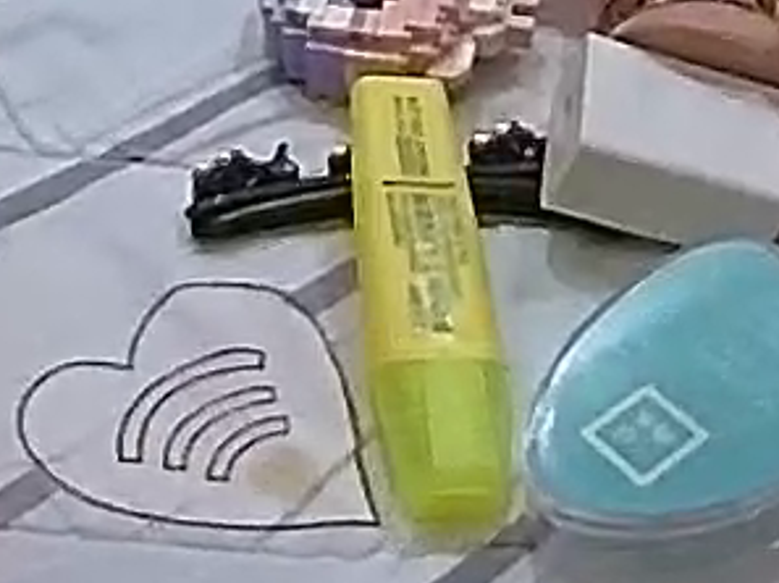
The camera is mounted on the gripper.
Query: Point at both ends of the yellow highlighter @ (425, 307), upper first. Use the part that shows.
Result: (389, 70) and (461, 540)
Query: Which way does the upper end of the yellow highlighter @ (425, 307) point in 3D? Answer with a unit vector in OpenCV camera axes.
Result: [-0.11, -0.85, 0.51]
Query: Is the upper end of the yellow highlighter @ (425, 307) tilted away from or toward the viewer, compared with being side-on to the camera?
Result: away
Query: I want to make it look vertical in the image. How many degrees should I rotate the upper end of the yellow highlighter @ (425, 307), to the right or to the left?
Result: turn it 9° right
